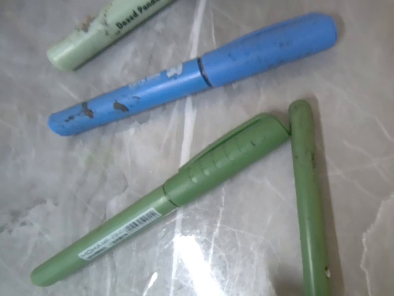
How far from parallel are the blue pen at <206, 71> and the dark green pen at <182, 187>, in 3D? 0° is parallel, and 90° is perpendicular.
14 degrees
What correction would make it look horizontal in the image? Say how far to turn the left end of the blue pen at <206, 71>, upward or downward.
turn it 21 degrees up
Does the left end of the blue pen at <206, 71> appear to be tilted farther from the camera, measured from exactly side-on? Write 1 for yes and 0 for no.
1
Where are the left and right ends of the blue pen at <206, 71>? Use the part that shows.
<52, 130> and <335, 22>
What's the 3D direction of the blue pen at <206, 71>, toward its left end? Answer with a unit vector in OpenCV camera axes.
x=-0.85, y=0.33, z=0.41
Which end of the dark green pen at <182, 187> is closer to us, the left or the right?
right
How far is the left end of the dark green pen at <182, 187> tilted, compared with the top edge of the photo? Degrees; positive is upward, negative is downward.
-33
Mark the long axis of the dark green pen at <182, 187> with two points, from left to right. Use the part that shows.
<35, 284> and <282, 121>
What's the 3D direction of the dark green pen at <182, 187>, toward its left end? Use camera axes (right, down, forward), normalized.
x=-0.78, y=0.54, z=0.31
